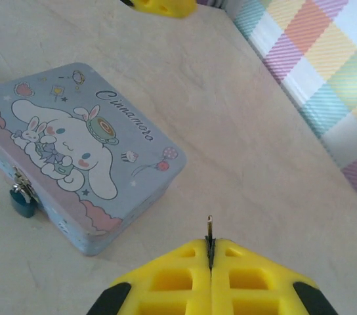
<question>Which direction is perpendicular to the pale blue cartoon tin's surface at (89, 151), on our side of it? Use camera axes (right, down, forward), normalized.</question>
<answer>[0.33, -0.54, -0.78]</answer>
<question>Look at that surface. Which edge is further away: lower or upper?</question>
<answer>upper</answer>
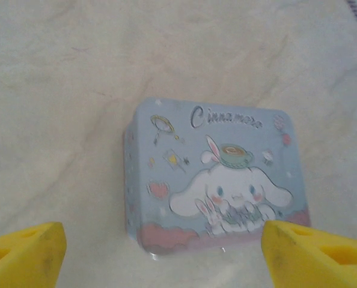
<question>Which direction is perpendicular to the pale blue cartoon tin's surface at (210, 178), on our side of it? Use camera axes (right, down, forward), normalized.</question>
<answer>[0.41, -0.24, -0.88]</answer>
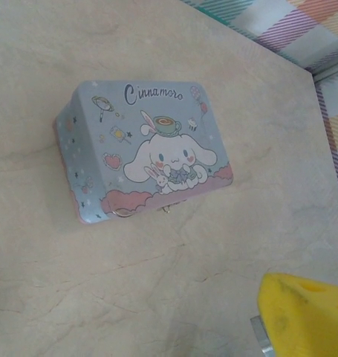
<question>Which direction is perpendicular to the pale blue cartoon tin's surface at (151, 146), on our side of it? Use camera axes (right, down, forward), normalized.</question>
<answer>[0.65, -0.24, -0.72]</answer>
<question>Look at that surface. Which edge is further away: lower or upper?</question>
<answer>upper</answer>
